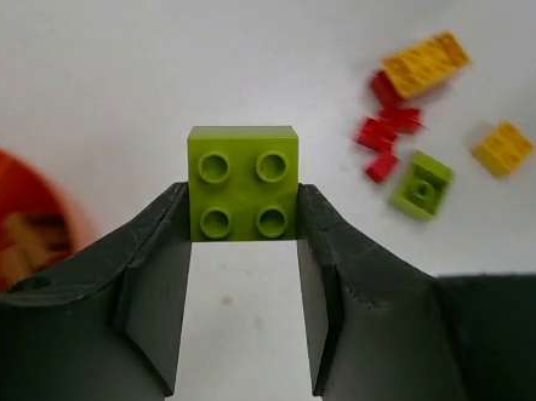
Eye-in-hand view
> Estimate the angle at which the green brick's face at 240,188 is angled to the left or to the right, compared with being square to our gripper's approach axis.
right by 6 deg
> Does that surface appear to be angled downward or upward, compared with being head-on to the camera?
down
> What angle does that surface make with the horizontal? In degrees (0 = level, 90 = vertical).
28 deg
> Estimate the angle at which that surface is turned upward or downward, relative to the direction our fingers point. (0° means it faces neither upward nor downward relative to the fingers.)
up by 40 deg
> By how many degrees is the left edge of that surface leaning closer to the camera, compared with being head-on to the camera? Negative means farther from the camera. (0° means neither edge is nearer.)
2
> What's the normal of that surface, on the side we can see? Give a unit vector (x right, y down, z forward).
x=0.09, y=0.30, z=-0.95
